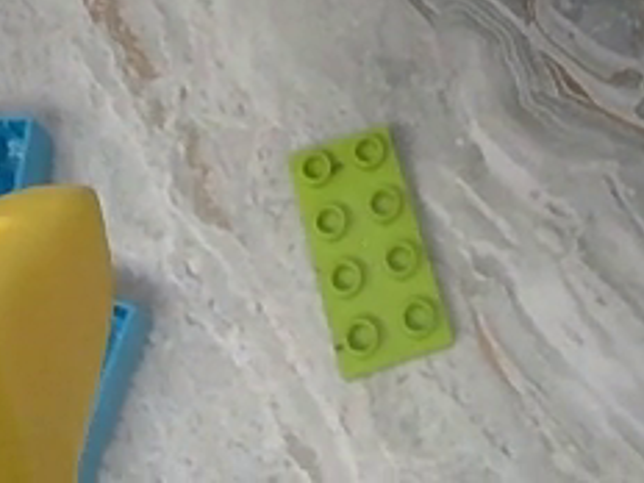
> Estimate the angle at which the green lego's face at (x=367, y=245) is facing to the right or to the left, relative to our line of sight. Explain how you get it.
Normal (right, down, forward): x=-0.11, y=-0.22, z=-0.97
Result: Left by 4°
